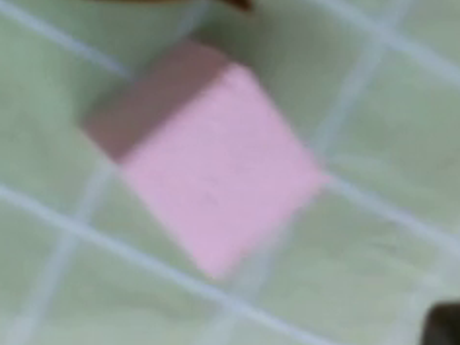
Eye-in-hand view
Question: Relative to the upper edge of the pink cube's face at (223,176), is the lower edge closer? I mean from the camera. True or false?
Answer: false

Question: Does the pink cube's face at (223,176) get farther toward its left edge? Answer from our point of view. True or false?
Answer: false

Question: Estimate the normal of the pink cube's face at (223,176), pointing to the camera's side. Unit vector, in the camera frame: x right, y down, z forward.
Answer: x=0.37, y=0.24, z=-0.90

